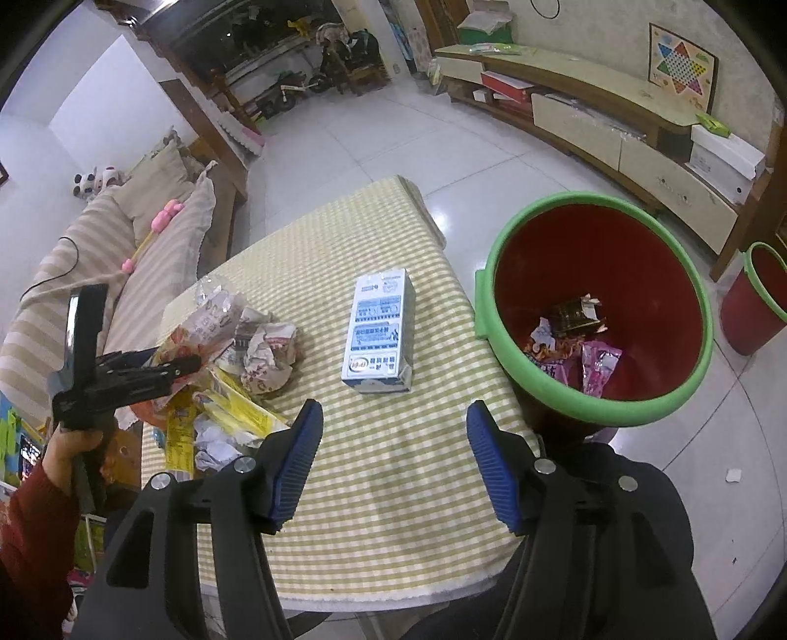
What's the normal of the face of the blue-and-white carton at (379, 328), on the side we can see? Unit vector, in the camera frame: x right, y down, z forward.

x=-0.31, y=-0.51, z=-0.80

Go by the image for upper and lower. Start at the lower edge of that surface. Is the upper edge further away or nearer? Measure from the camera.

Further away.

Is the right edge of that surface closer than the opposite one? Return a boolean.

True

